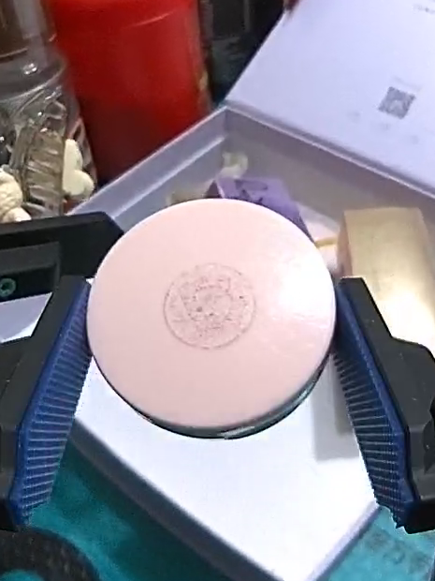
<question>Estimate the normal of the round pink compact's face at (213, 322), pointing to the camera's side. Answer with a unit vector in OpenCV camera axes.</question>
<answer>(-0.11, -0.38, -0.92)</answer>
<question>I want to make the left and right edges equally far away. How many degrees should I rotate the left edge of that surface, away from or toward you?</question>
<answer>turn it 7 degrees toward me</answer>
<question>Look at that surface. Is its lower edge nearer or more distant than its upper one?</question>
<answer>nearer</answer>
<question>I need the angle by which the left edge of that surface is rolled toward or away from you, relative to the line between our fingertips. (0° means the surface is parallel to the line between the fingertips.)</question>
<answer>7 degrees away from me</answer>
